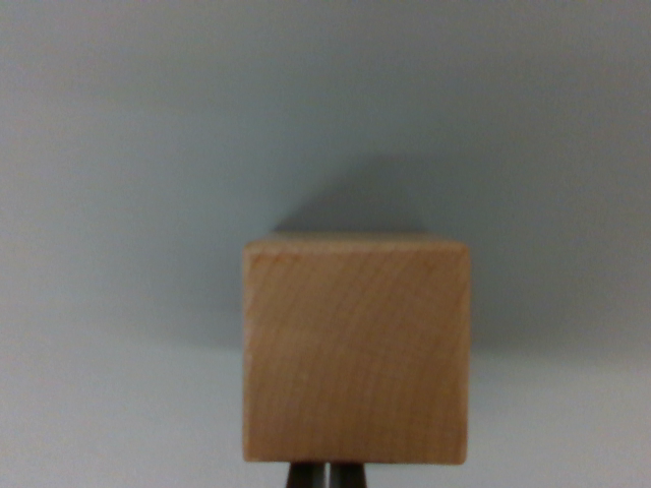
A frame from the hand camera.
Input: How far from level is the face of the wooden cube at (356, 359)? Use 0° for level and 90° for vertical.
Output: 1 degree
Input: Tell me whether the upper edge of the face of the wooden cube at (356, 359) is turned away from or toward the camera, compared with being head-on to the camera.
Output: toward
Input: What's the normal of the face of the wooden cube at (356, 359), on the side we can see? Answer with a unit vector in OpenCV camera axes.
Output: [-0.03, 0.08, -1.00]
